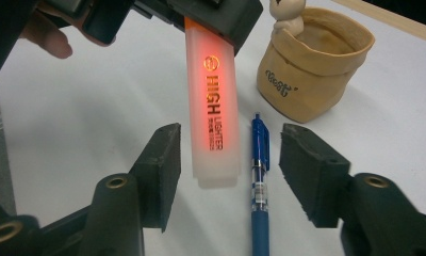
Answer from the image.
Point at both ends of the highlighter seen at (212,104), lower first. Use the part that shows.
(219,187) and (205,16)
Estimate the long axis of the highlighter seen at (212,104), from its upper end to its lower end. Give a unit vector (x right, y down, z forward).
[0.09, 0.99, 0.14]
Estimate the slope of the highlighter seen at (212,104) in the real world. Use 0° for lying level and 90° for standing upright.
46°.
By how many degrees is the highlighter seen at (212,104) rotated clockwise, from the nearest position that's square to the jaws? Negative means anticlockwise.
-6
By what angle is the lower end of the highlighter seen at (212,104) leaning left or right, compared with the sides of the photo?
Right by 5°.
